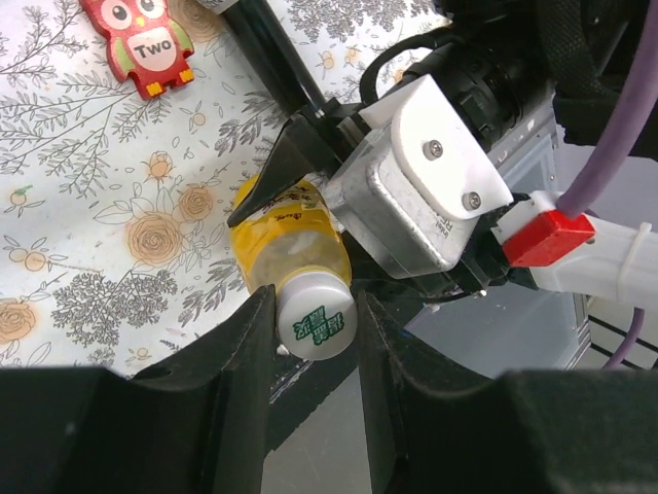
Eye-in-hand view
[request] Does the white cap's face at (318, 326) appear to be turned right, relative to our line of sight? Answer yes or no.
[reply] Yes.
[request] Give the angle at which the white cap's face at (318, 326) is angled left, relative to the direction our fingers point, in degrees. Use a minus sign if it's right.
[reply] -14
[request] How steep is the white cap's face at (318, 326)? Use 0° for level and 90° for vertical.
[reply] 24°.
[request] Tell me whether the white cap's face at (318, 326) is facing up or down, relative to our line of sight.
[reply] Down.
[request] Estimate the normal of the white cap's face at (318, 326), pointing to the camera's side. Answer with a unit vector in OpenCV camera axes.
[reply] [0.21, 0.18, -0.96]
